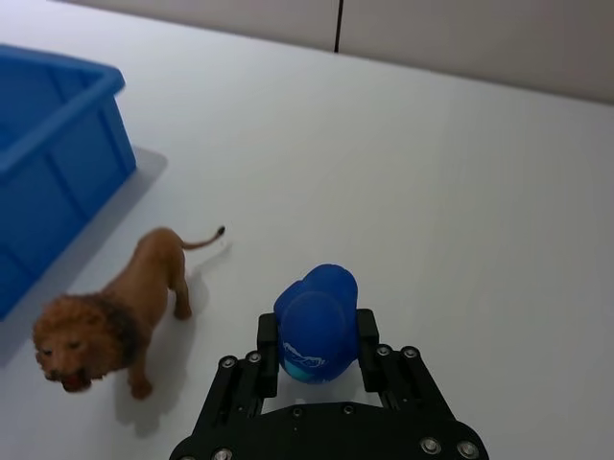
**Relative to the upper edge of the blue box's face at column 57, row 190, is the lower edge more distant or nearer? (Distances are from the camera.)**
More distant.

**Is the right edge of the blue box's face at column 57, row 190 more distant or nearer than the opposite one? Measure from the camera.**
More distant.

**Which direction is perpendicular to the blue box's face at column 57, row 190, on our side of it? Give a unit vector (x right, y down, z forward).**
[0.96, 0.27, -0.07]

